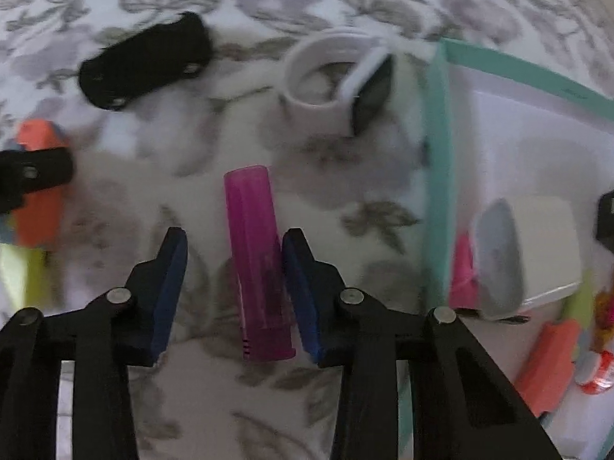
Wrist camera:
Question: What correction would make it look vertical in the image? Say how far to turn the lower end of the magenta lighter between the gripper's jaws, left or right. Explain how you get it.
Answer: Ends: lower x=270, y=362; upper x=243, y=167
Result: Turn it left by 8 deg.

